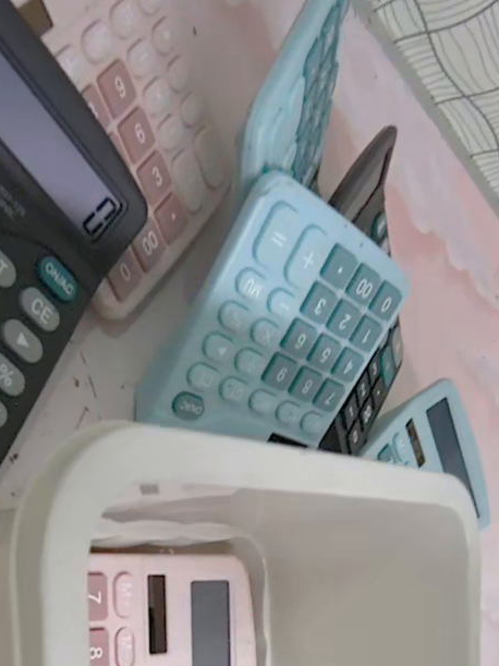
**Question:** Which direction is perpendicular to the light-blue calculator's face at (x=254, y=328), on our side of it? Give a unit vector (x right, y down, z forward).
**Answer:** (0.55, 0.45, -0.70)

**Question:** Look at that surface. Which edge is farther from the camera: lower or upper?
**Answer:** the lower edge

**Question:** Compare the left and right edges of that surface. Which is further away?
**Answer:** the right edge

